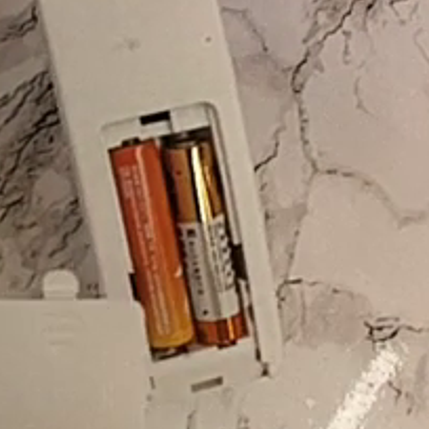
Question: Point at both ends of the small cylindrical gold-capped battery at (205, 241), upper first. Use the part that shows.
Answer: (184, 138) and (224, 345)

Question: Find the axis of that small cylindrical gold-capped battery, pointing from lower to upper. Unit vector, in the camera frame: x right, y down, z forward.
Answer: x=-0.19, y=-0.96, z=-0.19

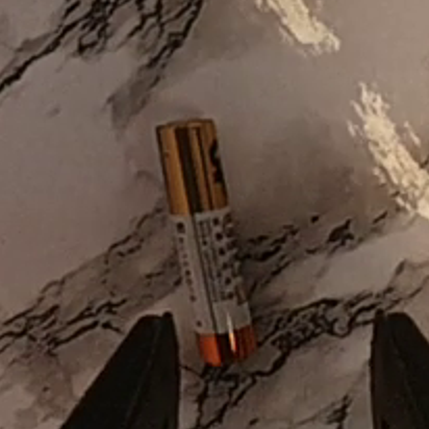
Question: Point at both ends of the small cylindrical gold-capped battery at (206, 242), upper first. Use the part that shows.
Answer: (182, 121) and (232, 363)

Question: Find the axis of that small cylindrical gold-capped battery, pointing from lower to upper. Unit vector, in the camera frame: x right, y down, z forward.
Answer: x=-0.18, y=-0.96, z=-0.22

